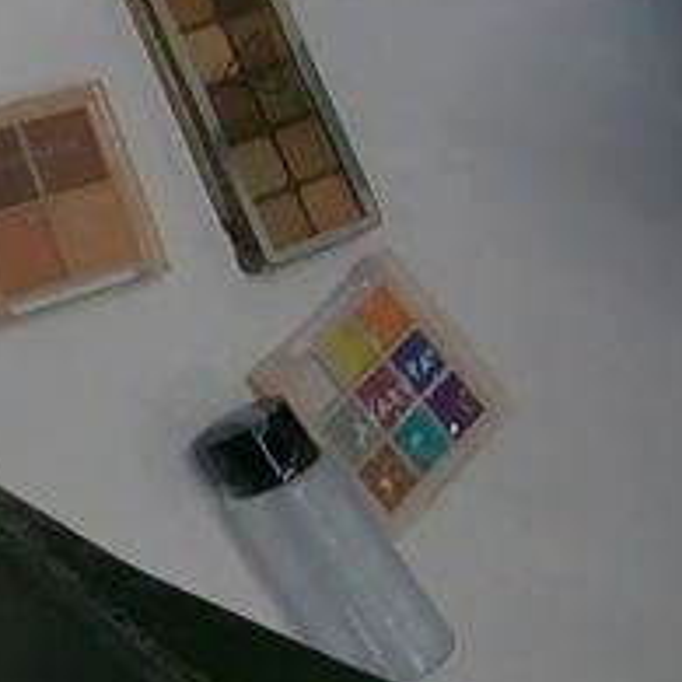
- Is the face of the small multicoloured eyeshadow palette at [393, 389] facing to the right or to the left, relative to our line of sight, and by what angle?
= 43 degrees right
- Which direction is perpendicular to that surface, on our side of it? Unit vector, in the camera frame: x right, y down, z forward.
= (0.66, -0.18, -0.73)
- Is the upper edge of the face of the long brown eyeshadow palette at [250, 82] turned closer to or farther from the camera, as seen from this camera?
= farther
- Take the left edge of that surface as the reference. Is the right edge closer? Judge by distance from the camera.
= nope
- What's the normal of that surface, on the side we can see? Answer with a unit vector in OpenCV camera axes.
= (0.63, -0.15, -0.76)
